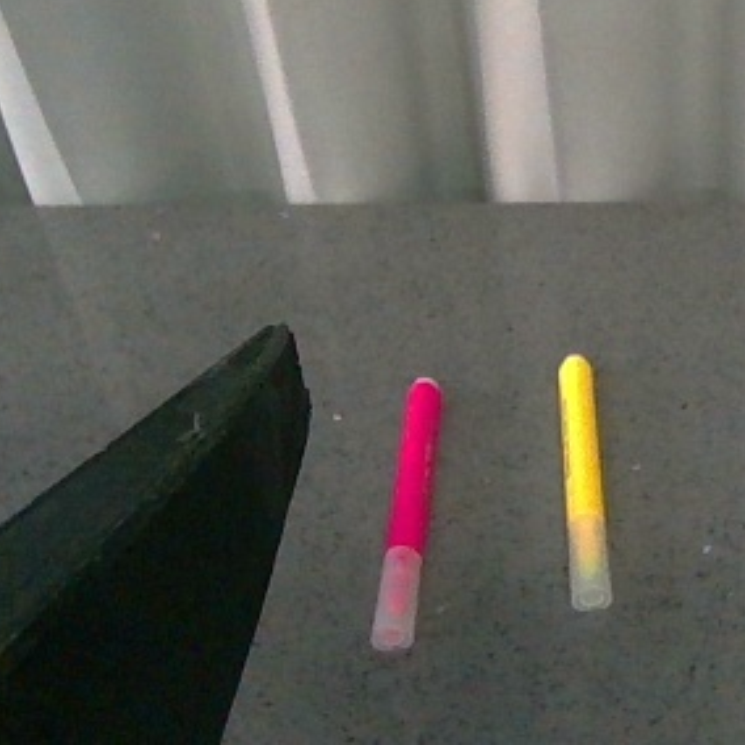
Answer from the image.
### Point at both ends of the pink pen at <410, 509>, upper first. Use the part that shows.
<428, 379> and <390, 650>

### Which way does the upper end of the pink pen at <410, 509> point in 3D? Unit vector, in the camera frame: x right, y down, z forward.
x=0.12, y=-0.68, z=0.72

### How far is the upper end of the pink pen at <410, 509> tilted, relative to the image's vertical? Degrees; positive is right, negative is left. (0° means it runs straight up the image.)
8

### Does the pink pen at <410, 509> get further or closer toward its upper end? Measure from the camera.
further

